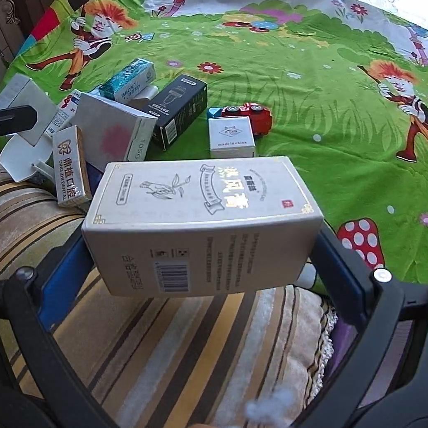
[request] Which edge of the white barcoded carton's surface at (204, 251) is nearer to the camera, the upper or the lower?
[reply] upper
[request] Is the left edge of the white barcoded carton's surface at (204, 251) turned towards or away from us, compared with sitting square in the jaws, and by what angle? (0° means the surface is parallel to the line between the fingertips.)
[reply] 4 deg towards
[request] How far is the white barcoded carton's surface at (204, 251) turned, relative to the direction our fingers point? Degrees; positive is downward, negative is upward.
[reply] 10
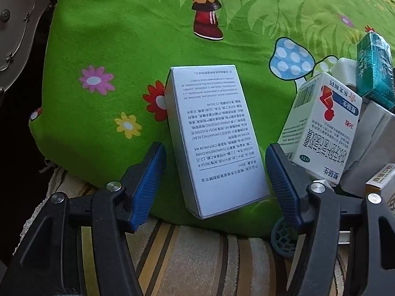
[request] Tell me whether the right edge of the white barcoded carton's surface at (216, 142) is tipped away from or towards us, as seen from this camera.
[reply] away
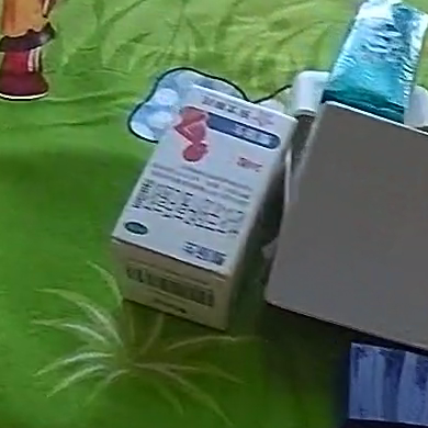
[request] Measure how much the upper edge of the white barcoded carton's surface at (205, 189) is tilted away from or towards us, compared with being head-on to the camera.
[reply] 34 deg away
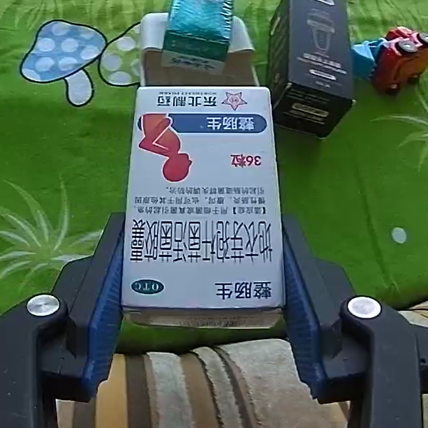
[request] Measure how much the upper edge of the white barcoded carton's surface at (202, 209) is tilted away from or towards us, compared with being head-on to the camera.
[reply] 19 deg away
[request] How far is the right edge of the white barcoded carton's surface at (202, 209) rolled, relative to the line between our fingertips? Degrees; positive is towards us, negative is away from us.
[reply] -2
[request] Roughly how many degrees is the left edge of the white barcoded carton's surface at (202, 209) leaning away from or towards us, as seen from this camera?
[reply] 3 deg towards
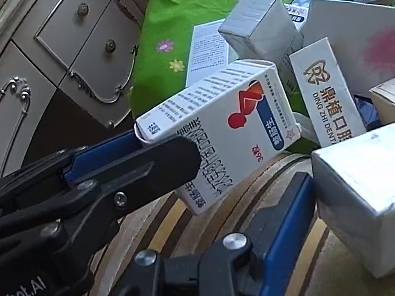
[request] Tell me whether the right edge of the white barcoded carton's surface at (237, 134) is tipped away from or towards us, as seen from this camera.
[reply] away
